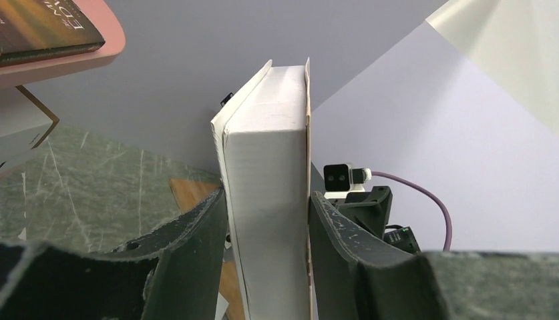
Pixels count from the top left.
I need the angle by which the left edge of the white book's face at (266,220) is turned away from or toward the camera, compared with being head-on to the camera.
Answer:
away from the camera by 4 degrees
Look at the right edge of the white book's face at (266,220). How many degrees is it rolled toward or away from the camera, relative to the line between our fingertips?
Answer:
0 degrees
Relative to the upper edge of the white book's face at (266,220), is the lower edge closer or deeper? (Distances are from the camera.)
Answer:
deeper
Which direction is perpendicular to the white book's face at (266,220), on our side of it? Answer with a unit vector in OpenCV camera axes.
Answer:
(-0.02, 0.43, -0.90)
